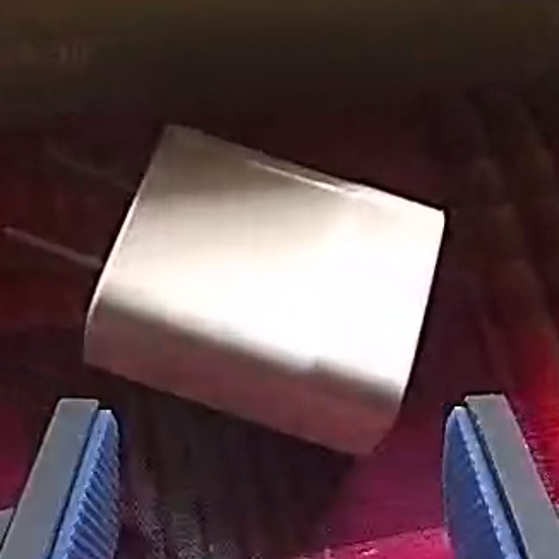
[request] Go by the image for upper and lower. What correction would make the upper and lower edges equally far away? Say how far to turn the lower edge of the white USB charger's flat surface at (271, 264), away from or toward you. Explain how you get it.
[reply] Normal (right, down, forward): [0.16, -0.47, -0.87]
Result: turn it 29° away from me
